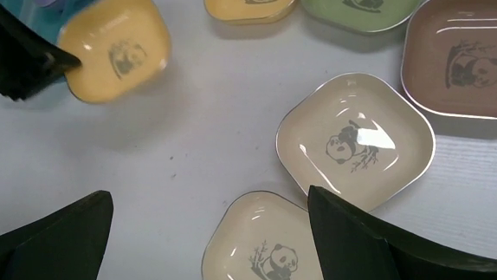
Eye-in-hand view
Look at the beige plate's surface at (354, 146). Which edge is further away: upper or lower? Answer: the upper edge
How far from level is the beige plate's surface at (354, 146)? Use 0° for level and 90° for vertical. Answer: 1 degree
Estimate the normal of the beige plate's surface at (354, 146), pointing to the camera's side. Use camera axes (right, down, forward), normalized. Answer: x=-0.35, y=-0.27, z=-0.90
